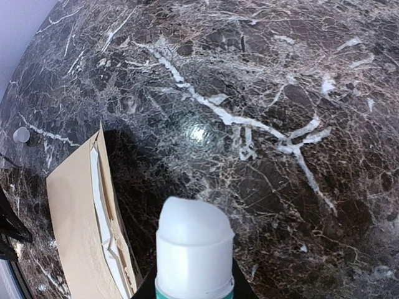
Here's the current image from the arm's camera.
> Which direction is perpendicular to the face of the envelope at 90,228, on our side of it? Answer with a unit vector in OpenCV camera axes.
(-0.40, -0.24, -0.89)
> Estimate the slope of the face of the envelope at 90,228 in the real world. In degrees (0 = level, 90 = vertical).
1 deg.
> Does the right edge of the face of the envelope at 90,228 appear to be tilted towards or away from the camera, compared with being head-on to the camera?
Towards the camera.
